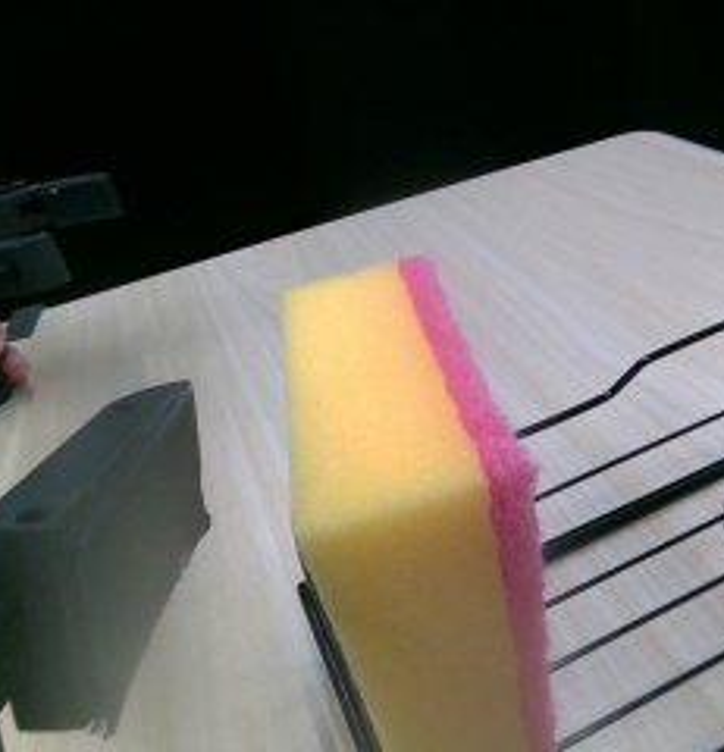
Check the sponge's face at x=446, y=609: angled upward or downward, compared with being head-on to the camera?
Down

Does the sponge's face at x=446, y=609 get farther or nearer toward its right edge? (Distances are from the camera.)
Farther

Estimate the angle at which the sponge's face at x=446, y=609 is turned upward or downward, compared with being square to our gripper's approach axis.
10 degrees down

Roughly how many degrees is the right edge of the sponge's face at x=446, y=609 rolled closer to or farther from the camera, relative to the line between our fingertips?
7 degrees farther

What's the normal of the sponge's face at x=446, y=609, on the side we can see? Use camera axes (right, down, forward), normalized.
[0.07, 0.46, -0.89]

